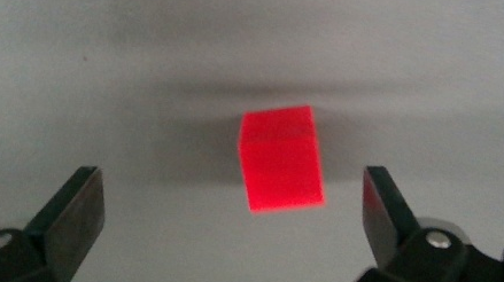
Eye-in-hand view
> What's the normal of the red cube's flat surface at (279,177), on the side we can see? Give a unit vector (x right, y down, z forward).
(-0.03, 0.37, -0.93)
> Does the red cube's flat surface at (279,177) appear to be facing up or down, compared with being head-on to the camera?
Down.
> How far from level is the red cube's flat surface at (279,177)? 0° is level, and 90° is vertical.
5°.
